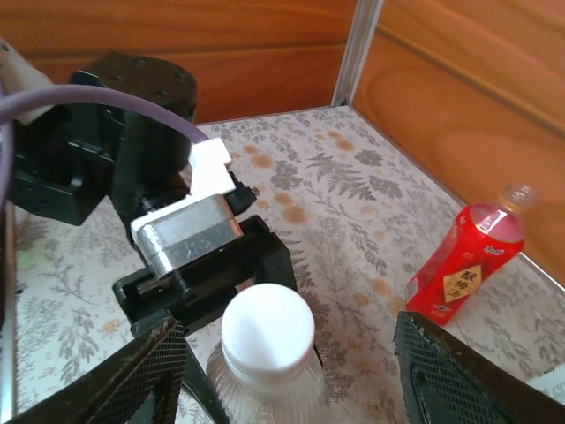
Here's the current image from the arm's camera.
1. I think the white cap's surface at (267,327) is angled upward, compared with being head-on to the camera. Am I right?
yes
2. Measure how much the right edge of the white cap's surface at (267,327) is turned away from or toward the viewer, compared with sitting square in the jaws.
away by 6°
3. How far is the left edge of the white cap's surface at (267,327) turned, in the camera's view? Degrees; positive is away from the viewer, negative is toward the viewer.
-3
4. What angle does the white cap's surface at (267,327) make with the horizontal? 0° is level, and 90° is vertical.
8°
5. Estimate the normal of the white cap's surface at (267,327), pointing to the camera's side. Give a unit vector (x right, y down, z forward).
(0.09, -0.62, -0.78)
